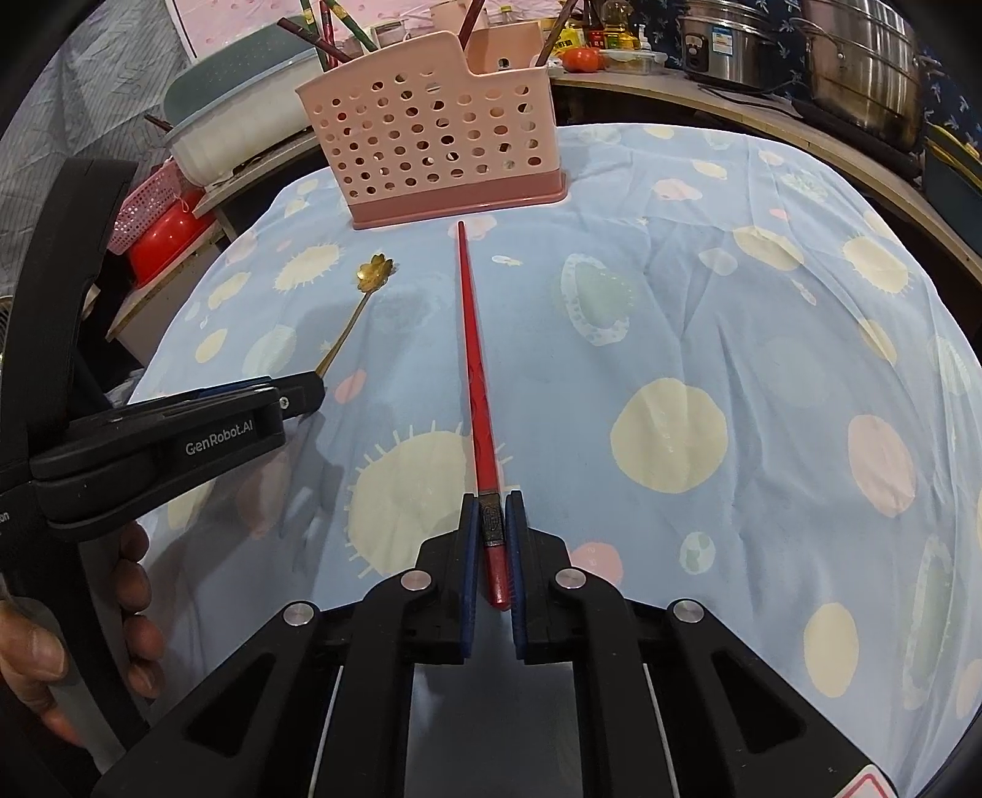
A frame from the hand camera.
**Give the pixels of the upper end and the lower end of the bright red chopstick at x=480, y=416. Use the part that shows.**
x=460, y=221 and x=502, y=610

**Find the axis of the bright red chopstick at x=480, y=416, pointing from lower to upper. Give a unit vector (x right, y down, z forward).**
(-0.10, -0.78, 0.62)

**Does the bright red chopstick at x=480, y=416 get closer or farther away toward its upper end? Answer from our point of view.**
Farther away.

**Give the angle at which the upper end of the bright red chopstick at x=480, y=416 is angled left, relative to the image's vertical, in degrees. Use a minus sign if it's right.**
6

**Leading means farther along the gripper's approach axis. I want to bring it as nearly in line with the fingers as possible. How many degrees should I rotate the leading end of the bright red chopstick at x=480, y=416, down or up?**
Turn it 39° down.

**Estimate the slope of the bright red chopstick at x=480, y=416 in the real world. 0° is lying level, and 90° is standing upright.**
2°.

